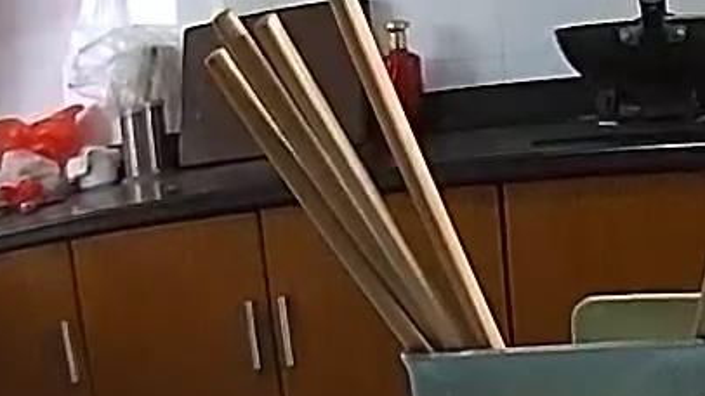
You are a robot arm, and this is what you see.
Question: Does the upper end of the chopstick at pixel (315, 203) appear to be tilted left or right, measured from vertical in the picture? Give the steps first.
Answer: Ends: upper (213, 49); lower (422, 355)
Result: left

